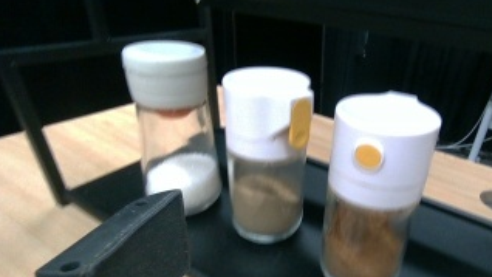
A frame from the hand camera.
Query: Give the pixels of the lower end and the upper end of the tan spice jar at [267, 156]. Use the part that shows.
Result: [267, 243] and [266, 66]
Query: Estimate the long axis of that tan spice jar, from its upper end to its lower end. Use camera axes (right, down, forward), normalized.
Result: (0.03, 0.87, 0.50)
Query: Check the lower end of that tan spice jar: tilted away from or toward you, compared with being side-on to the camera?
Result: away from me
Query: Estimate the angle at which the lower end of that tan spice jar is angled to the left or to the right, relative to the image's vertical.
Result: 0 deg
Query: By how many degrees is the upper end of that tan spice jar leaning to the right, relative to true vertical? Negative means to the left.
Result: 0
